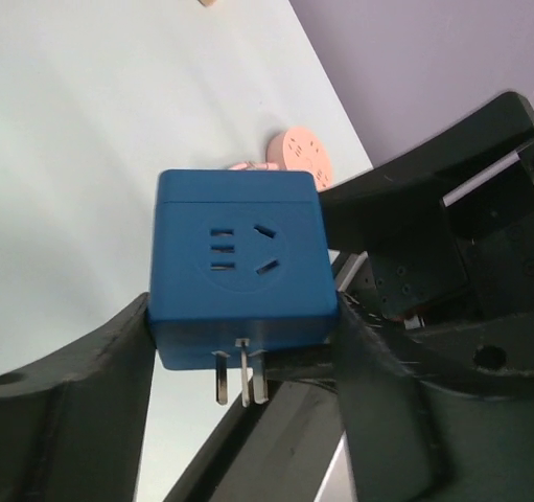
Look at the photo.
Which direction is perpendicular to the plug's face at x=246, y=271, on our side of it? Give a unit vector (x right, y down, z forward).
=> (0.11, -0.47, -0.87)
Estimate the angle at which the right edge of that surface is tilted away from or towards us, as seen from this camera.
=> away by 4°
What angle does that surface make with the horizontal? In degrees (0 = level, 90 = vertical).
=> 40°
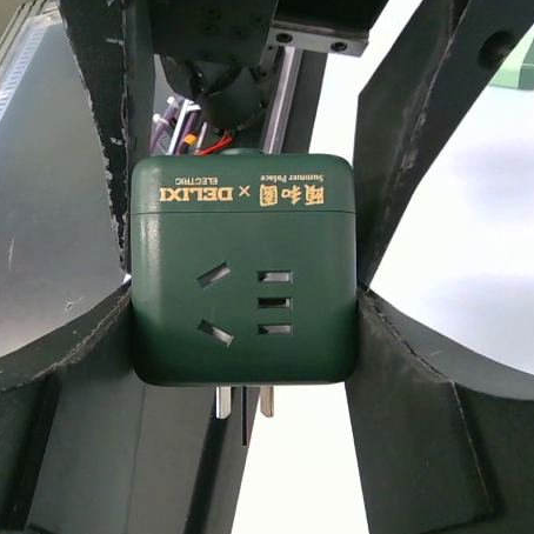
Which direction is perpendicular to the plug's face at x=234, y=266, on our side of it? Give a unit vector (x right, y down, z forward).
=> (0.05, -0.06, -1.00)
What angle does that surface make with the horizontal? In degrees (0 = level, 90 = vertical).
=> 36°
